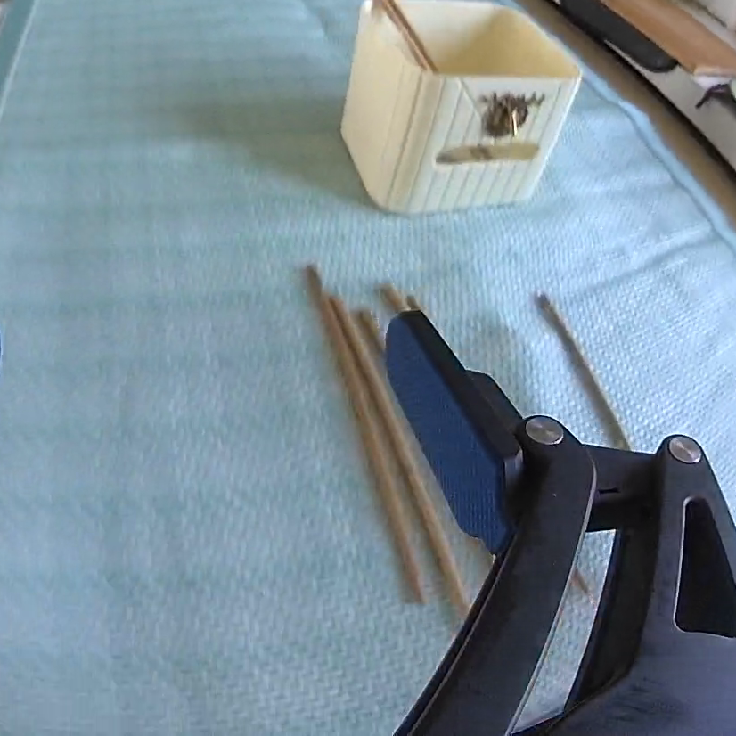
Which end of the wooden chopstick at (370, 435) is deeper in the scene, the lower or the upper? upper
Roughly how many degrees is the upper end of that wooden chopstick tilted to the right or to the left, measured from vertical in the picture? left by 17 deg
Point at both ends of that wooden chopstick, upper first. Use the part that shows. (314, 264) and (419, 604)
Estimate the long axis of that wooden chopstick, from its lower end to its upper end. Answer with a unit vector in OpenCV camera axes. (-0.31, -0.85, 0.42)
